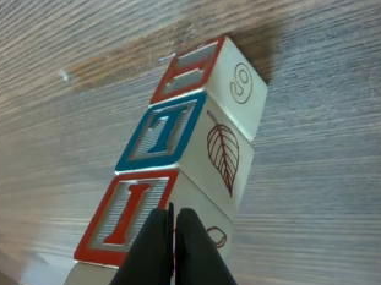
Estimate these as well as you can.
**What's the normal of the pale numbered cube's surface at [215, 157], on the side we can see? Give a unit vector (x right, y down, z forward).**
[0.74, -0.14, -0.65]

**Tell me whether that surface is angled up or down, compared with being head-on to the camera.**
up

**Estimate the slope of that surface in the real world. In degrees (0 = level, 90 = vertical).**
90 degrees

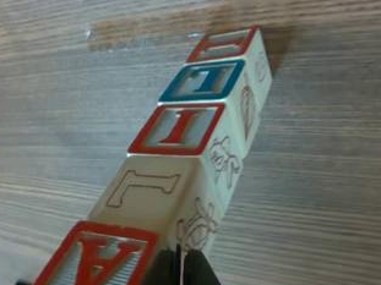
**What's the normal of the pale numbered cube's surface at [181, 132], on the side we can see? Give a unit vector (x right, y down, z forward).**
[-0.29, -0.76, -0.58]

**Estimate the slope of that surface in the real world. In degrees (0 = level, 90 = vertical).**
89 degrees

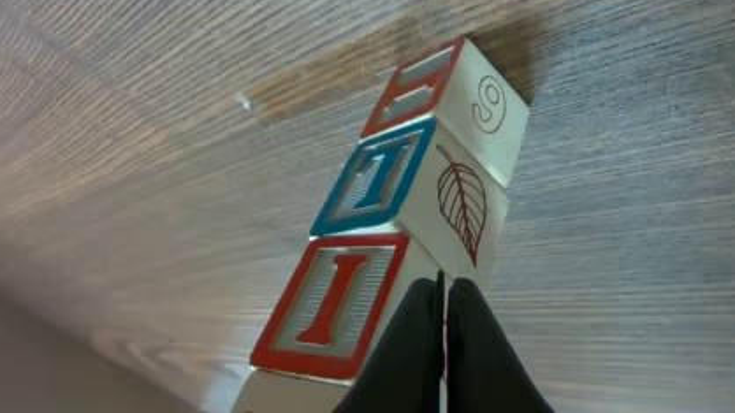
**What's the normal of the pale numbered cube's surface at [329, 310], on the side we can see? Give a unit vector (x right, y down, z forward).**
[-0.59, -0.61, -0.53]

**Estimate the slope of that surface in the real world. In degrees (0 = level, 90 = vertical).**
89 degrees

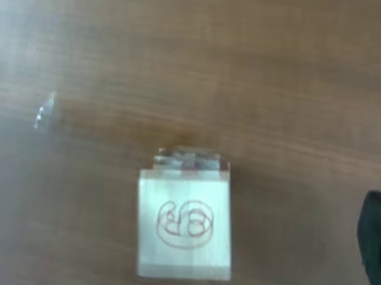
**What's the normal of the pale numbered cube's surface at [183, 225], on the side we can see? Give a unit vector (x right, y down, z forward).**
[-0.04, 0.07, -1.00]

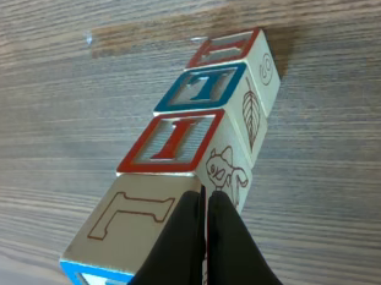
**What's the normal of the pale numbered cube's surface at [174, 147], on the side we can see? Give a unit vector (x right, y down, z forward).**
[-0.36, -0.75, -0.55]

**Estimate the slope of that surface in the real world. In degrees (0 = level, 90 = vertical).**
90 degrees

